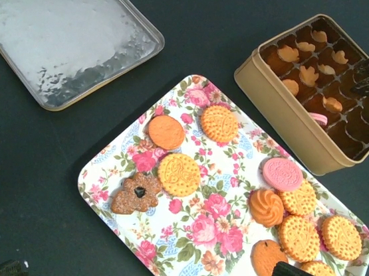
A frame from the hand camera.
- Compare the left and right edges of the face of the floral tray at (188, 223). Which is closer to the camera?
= the left edge
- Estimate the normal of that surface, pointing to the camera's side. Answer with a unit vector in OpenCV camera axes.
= x=0.36, y=-0.36, z=-0.86
